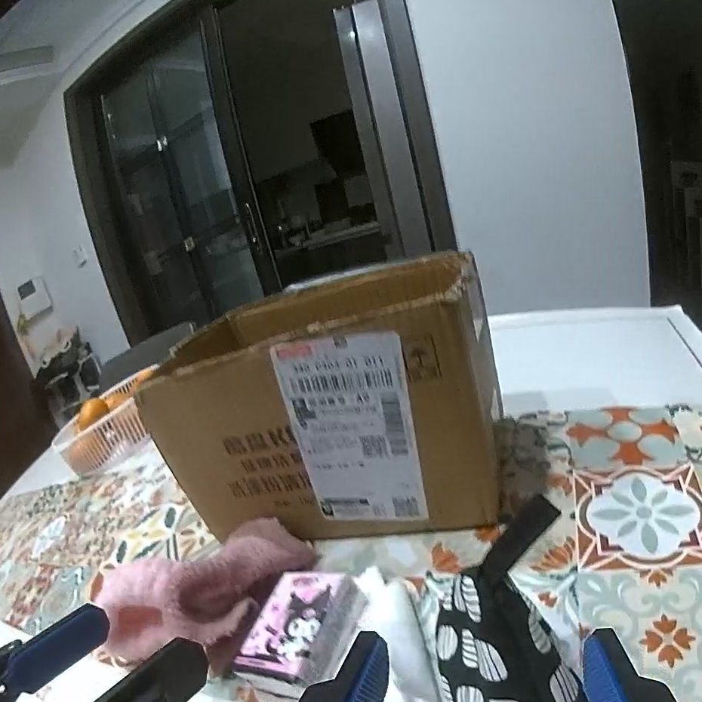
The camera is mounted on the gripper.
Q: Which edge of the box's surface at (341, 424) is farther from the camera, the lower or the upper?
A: Lower.
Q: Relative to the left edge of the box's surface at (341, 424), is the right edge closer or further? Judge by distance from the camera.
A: Closer.
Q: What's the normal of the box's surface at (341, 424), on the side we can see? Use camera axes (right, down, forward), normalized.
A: x=-0.28, y=0.39, z=-0.87
